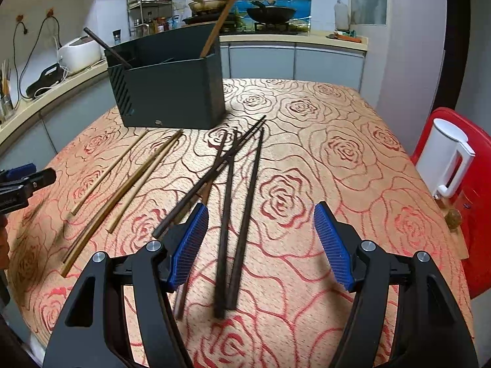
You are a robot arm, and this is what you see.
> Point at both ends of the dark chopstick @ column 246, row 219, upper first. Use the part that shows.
column 263, row 128 and column 230, row 309
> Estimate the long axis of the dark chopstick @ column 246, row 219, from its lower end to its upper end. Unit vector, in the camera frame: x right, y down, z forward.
(0.15, -0.69, 0.70)
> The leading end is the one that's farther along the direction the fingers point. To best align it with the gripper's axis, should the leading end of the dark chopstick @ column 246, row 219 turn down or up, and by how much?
turn it 22° down
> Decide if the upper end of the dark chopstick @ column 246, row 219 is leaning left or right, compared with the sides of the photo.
right
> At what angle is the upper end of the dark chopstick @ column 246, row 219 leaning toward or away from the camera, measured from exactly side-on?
44° away
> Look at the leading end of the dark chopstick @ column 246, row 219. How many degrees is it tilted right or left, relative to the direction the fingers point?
6° right
